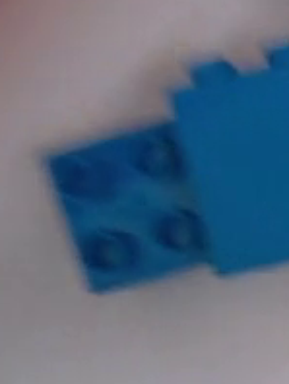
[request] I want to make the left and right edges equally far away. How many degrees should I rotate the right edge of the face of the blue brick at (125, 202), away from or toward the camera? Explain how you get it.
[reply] Normal (right, down, forward): [-0.43, 0.01, -0.90]
Result: Turn it away from the camera by 27 degrees
